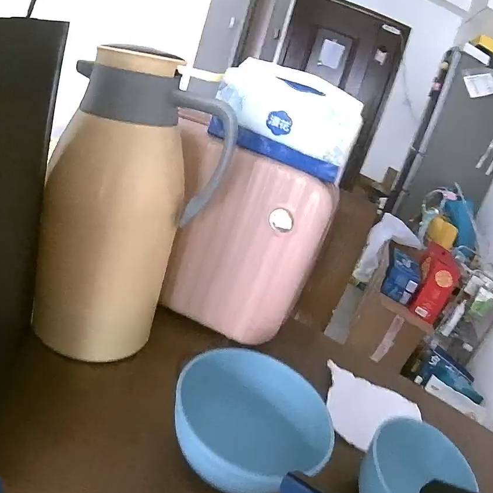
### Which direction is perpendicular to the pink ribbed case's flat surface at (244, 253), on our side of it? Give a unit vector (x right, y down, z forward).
[-0.26, 0.31, -0.91]

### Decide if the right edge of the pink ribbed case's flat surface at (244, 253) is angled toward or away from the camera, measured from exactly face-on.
toward the camera

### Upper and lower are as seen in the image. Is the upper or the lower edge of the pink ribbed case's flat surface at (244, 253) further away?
the lower edge

